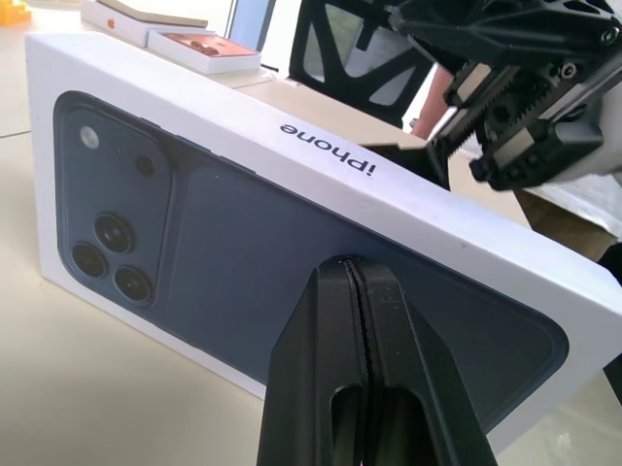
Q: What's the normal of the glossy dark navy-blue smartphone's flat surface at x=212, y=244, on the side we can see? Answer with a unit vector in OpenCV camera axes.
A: x=-0.27, y=0.41, z=-0.87
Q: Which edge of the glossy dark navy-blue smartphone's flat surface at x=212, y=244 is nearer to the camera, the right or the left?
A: right
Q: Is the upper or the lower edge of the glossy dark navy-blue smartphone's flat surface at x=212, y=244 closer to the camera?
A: upper
